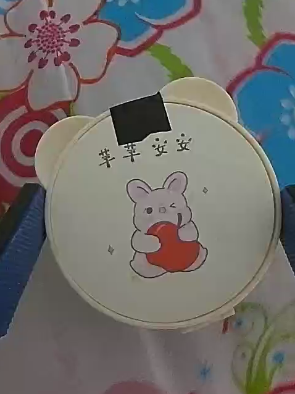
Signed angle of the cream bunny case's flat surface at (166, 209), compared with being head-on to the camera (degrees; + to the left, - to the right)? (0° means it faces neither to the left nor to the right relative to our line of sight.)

1

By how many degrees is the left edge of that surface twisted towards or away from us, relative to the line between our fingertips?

1° away from us.

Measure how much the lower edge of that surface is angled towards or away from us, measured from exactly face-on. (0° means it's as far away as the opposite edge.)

5° towards us.

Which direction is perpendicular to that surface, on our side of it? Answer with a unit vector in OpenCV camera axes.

(-0.06, -0.11, -0.99)

